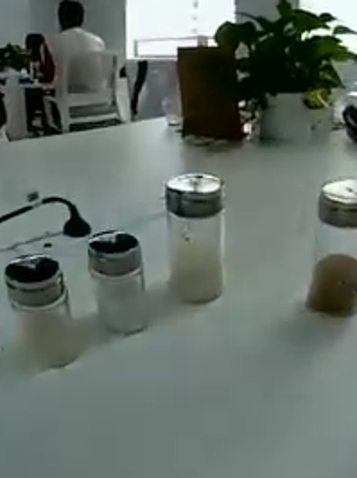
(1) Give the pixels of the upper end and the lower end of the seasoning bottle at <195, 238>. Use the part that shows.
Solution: <194, 173> and <195, 303>
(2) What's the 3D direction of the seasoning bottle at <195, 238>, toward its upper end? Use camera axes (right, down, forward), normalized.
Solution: [-0.02, -0.89, -0.46]
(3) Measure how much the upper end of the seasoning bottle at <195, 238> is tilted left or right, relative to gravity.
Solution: 0°
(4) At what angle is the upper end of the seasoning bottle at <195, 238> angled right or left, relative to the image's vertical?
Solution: left by 1°
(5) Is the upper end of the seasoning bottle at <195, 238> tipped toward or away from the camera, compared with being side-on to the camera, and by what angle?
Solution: toward the camera by 28°
